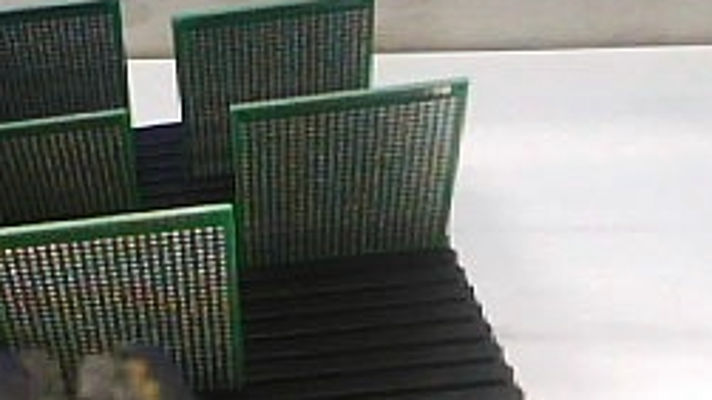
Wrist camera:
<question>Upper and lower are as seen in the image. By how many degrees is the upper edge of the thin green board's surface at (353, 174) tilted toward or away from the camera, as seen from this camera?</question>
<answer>53 degrees toward</answer>
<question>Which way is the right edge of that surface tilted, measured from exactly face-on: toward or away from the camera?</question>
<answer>Away</answer>
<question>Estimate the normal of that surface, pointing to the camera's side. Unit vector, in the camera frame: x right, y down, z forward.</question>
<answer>x=0.20, y=0.80, z=-0.57</answer>
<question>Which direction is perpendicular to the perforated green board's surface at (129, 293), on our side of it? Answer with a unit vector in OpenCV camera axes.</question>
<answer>x=0.21, y=0.74, z=-0.64</answer>
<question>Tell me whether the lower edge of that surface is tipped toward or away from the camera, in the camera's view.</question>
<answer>Away</answer>
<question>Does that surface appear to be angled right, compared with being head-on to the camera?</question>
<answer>Yes</answer>
